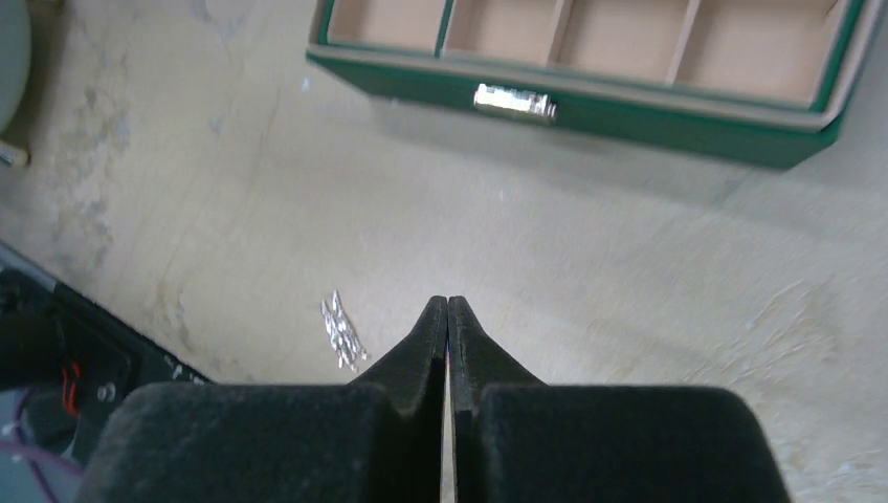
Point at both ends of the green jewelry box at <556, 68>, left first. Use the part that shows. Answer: <306, 46> and <855, 96>
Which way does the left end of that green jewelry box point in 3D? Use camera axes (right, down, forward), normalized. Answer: [-0.90, -0.23, 0.36]
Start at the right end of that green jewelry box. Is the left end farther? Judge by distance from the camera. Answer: yes
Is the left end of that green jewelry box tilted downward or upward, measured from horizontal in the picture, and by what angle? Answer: upward by 5°
